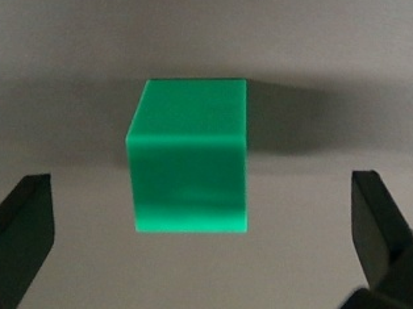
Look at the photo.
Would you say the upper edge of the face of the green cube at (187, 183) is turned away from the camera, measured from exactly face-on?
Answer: Nope.
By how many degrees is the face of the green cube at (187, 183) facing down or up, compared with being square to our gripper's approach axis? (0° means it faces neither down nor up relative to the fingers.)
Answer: 11° down.
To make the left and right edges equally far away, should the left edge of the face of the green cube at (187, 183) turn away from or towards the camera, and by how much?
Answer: Turn it 7° towards the camera.
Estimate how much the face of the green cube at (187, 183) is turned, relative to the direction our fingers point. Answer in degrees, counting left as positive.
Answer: 1
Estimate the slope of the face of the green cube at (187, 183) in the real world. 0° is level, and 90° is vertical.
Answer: 3°.
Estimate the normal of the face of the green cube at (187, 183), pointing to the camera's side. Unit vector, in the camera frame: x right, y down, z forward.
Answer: (-0.06, 0.57, -0.82)
